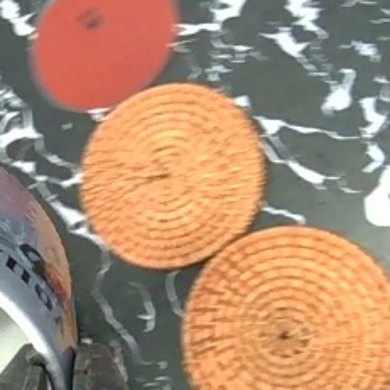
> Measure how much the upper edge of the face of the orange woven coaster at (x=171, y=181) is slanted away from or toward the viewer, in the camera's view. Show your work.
Normal (right, down, forward): x=-0.27, y=-0.17, z=-0.95
Result: 11° away from the viewer
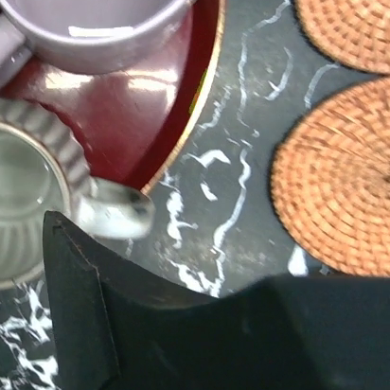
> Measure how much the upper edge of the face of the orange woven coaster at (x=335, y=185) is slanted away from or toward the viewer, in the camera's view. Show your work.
Normal (right, down, forward): x=0.19, y=0.22, z=-0.96
Result: 13° toward the viewer
